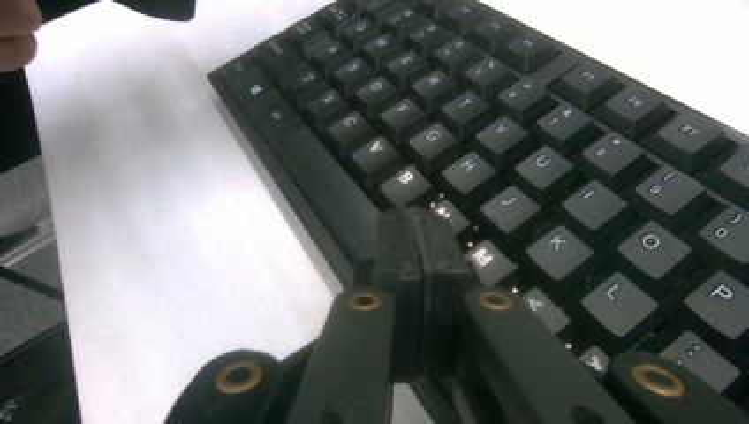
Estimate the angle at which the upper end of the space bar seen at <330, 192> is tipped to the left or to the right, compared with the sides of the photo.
Left by 36 deg.

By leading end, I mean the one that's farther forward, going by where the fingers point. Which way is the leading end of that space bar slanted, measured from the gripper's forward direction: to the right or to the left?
Left.

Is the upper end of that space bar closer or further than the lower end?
Further.

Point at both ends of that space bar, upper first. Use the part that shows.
<282, 127> and <376, 255>

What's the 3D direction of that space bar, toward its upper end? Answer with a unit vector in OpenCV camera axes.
x=-0.53, y=-0.67, z=0.52

